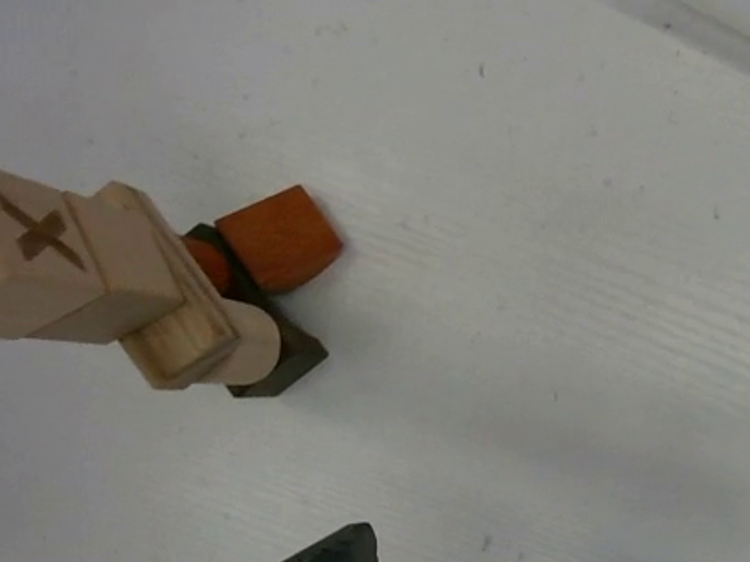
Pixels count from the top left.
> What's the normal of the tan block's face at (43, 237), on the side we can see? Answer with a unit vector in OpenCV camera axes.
[0.85, -0.44, -0.29]
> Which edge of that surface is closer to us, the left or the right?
left
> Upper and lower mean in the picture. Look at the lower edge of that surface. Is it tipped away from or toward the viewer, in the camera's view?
toward
